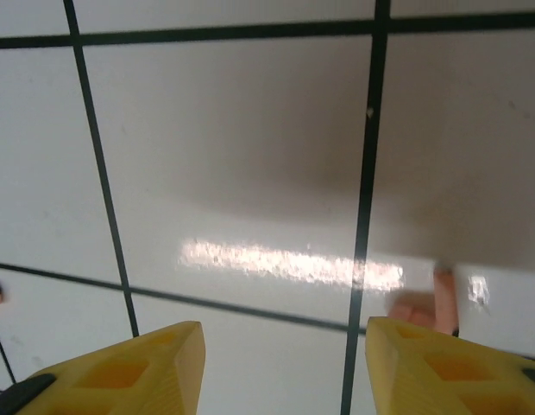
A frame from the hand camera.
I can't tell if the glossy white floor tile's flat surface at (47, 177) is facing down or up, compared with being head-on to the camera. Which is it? Down
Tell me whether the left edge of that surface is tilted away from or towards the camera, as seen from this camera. Away
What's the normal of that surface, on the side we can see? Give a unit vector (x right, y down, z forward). (-0.30, 0.35, -0.89)
